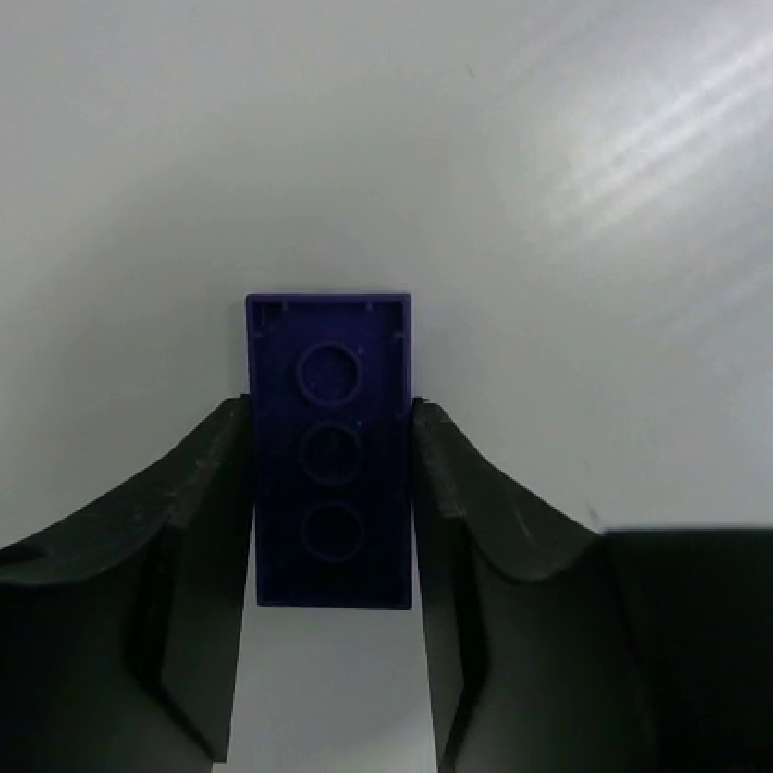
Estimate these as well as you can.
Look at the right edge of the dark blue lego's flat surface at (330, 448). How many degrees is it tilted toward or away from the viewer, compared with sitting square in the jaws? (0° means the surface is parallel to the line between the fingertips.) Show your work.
Normal (right, down, forward): (0.03, 0.14, -0.99)
Line between the fingertips: (1.00, -0.01, 0.03)
Result: 0 degrees
